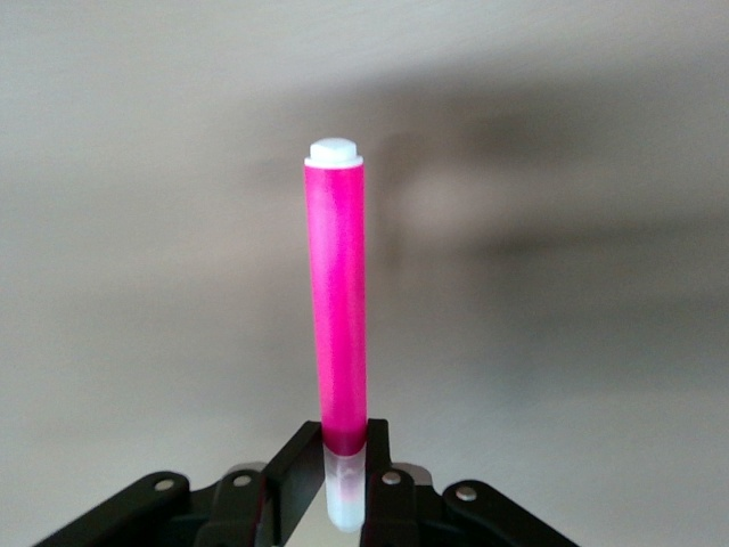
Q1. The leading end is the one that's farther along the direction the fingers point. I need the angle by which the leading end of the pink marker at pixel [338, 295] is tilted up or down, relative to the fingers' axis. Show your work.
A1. Ends: lower [344, 455]; upper [332, 138]
Axis, upper to lower (right, down, forward): x=0.01, y=0.92, z=0.40
Fingers: x=0.01, y=-0.08, z=1.00
Result: down by 71 degrees

